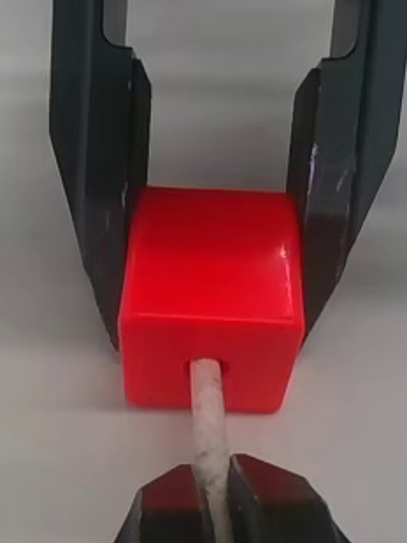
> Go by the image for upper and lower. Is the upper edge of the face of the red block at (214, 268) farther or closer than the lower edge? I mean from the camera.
farther
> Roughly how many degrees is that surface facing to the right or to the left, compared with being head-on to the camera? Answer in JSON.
{"direction": "right", "degrees": 5}
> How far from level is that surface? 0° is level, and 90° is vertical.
2 deg
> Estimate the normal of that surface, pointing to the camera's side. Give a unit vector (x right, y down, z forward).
[0.05, -0.67, -0.74]
